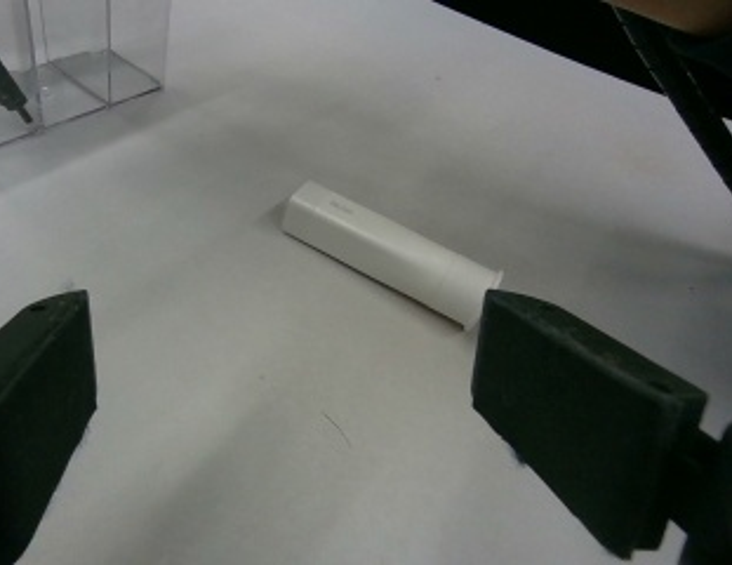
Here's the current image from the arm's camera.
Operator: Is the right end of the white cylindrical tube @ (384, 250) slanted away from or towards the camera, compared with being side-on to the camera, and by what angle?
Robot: 8 deg towards the camera
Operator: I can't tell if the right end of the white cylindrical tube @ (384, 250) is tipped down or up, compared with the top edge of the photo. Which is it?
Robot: down
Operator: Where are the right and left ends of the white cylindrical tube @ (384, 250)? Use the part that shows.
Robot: (488, 303) and (288, 201)
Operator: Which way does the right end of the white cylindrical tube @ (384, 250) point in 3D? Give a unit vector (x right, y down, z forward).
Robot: [0.87, 0.48, -0.13]
